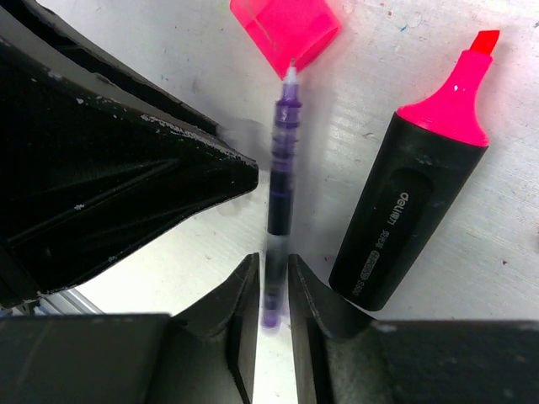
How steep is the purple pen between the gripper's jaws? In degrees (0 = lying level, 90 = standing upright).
1 degree.
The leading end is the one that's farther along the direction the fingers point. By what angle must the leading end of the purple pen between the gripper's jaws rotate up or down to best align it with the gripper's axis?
Turn it down by 67 degrees.
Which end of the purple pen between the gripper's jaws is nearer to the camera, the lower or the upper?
The upper end.
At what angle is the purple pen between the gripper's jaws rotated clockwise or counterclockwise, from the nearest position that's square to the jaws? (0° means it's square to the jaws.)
Clockwise by 4 degrees.
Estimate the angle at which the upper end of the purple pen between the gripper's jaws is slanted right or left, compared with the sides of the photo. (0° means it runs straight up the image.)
Right by 4 degrees.
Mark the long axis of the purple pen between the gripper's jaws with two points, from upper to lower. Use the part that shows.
<290, 59> and <270, 330>
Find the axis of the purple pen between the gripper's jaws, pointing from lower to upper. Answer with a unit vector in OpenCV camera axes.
[0.05, -0.90, -0.44]
